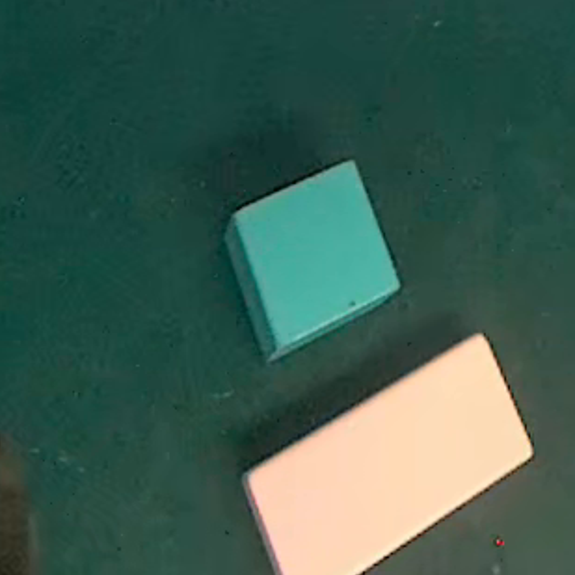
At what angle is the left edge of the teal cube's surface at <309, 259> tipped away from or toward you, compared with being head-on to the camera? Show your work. Normal (right, down, forward): x=0.06, y=-0.06, z=-1.00
Result: 5 deg toward
